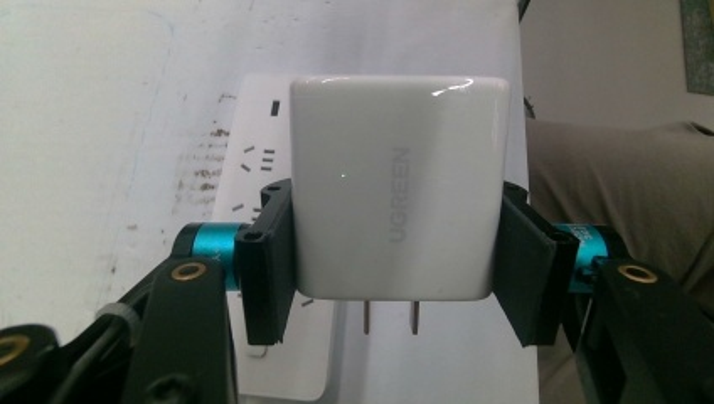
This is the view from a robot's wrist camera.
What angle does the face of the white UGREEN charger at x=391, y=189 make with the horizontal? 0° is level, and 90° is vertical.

31 deg

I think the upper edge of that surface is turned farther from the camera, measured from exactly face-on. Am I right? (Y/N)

N

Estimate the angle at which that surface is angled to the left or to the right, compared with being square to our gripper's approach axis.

1 deg left

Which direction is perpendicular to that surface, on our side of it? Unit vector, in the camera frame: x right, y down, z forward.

(-0.02, 0.22, -0.97)

